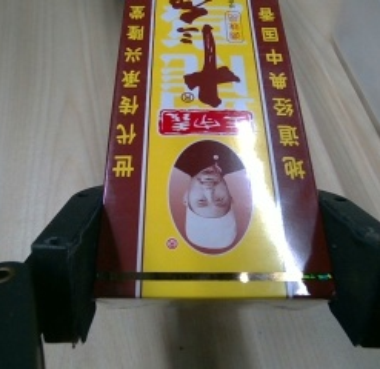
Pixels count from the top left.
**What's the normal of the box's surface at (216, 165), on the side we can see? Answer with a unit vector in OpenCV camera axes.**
x=0.05, y=-0.38, z=-0.92

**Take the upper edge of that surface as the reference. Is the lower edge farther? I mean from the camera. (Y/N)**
N

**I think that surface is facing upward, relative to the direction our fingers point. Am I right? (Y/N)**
Y

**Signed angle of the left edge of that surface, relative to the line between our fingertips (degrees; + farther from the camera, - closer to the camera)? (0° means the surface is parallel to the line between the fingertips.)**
0

